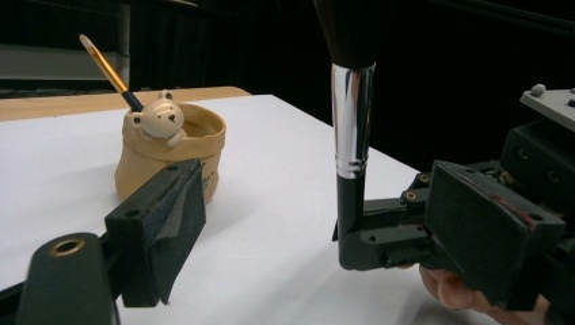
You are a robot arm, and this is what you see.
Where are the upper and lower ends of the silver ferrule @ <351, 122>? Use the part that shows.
<351, 63> and <352, 178>
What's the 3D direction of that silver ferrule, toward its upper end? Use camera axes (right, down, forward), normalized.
[-0.14, -0.76, -0.63]
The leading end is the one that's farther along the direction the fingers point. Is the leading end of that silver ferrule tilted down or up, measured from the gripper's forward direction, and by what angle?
68 deg down
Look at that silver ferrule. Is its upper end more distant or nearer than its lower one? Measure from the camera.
Nearer
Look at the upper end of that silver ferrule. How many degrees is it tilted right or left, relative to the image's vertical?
0 deg
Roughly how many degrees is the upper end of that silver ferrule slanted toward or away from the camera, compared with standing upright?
18 deg toward
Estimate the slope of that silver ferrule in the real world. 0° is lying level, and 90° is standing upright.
64 deg
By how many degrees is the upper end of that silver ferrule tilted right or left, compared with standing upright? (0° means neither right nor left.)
20 deg left
